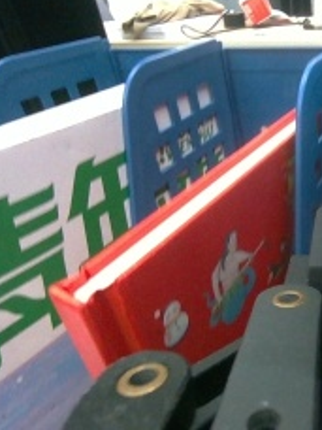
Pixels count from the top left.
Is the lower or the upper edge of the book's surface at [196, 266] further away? The lower edge.
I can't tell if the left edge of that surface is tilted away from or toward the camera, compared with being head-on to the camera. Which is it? Toward the camera.
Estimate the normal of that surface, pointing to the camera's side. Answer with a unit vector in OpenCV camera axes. (0.74, 0.17, -0.65)
